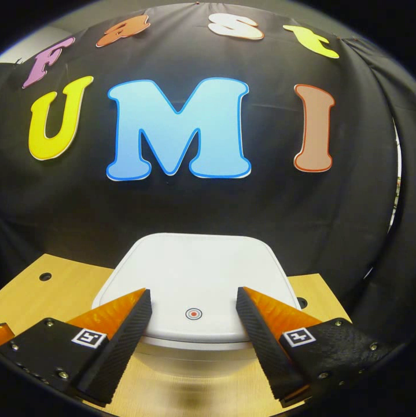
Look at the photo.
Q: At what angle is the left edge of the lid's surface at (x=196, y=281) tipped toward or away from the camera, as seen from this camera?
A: 0 degrees
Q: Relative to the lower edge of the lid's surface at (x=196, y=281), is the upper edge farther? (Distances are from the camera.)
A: Yes
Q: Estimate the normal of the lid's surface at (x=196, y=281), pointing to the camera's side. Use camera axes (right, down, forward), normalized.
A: [0.02, -0.94, -0.33]
